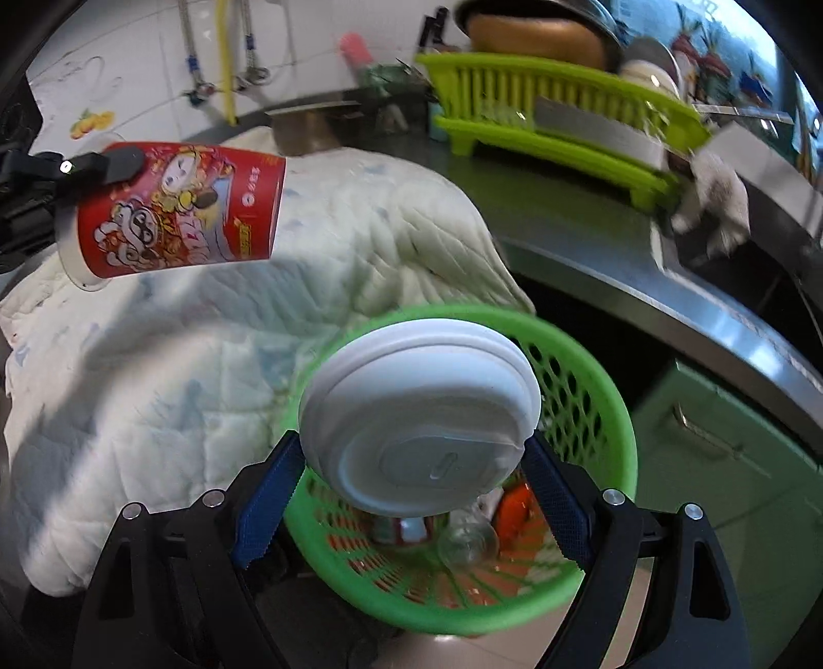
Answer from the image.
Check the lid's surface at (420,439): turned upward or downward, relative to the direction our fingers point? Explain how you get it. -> Normal (right, down, forward): (0.11, 0.45, -0.88)
Fingers: (-0.01, -0.21, 0.98)
Result: Down.
